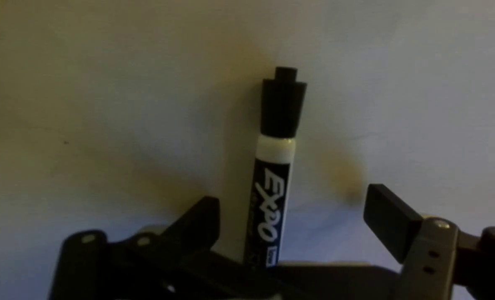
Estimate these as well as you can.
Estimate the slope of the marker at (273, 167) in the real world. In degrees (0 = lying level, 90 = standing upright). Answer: 2 degrees
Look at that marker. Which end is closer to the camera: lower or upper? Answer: the upper end
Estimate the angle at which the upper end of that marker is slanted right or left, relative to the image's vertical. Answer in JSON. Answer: {"direction": "right", "degrees": 8}
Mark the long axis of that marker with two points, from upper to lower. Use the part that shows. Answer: (286, 67) and (259, 269)
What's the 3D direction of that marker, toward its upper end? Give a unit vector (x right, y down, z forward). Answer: [0.11, -0.97, -0.24]
